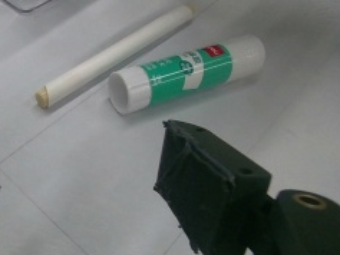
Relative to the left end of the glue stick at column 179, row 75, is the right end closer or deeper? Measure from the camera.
deeper
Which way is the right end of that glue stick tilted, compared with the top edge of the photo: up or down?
up
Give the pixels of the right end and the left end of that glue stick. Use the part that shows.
column 264, row 51 and column 110, row 96
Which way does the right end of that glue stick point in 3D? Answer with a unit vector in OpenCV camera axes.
[0.80, -0.26, 0.53]
